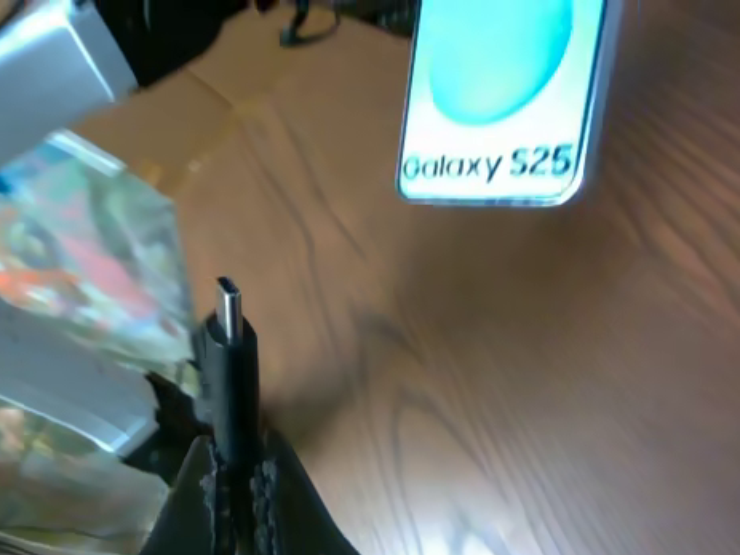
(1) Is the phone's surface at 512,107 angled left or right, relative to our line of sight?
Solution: left
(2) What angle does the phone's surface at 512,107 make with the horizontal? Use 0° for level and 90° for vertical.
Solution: 17°
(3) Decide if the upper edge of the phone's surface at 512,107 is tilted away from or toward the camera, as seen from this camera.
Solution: away from the camera
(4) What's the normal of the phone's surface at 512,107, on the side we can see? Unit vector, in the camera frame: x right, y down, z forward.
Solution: (-0.66, -0.10, -0.74)
